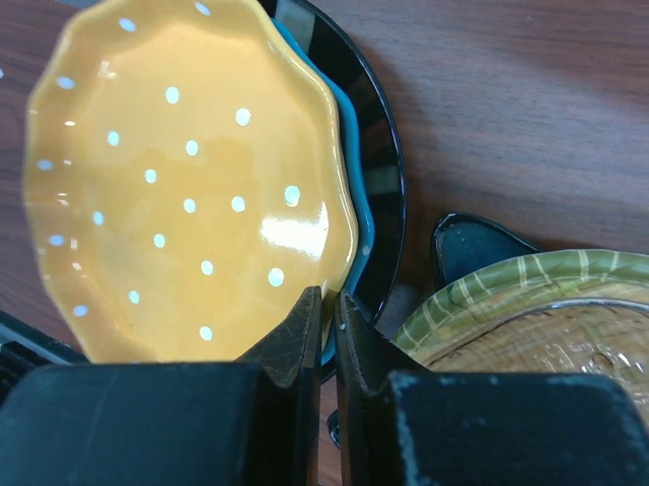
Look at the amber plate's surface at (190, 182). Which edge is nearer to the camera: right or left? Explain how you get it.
Normal (right, down, forward): [-0.40, 0.18, -0.90]
Result: Right.
